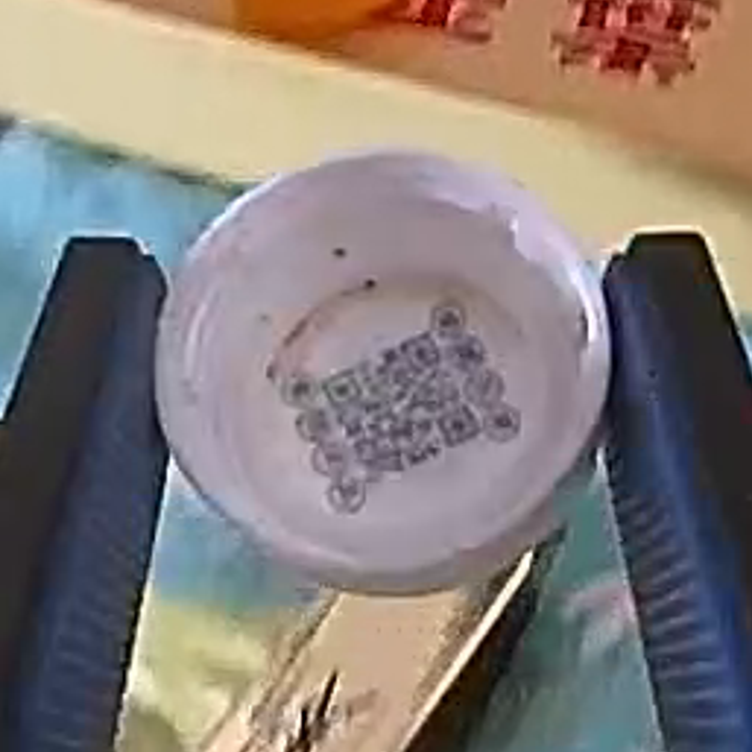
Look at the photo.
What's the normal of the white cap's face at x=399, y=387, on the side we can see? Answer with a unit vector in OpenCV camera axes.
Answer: [-0.14, -0.16, -0.98]
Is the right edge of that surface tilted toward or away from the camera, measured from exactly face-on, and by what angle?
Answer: Toward the camera by 7°.
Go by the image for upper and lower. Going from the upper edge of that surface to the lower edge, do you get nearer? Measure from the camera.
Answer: Yes.
